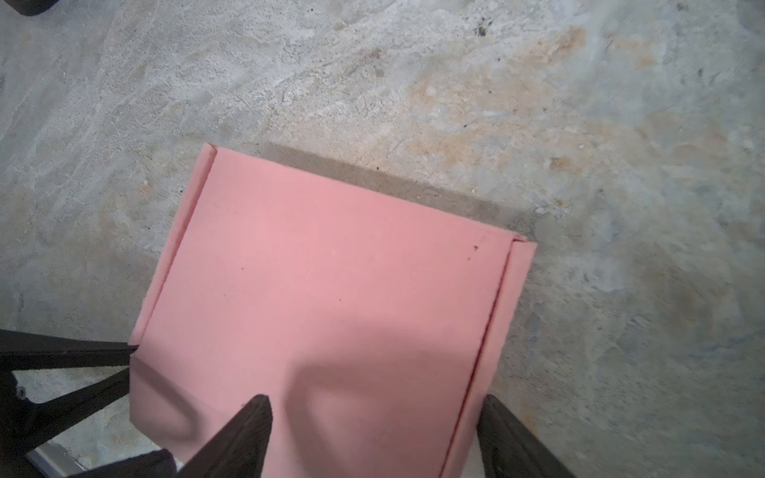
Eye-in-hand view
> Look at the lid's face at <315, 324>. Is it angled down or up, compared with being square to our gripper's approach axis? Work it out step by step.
Normal (right, down, forward): (-0.21, -0.21, -0.96)
Fingers: (-0.06, -0.39, 0.92)
Result: Up
